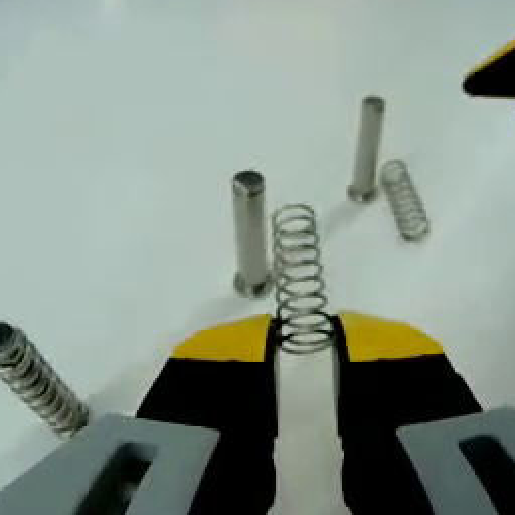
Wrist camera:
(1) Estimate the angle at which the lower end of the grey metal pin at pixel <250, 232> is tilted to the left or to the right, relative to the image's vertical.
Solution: To the right by 3°
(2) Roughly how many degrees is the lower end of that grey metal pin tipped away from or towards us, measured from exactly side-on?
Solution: Away from us by 45°
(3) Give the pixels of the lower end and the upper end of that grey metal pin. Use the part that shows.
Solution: <254, 294> and <246, 170>
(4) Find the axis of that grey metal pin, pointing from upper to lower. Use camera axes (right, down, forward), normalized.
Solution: [0.03, 0.68, 0.73]
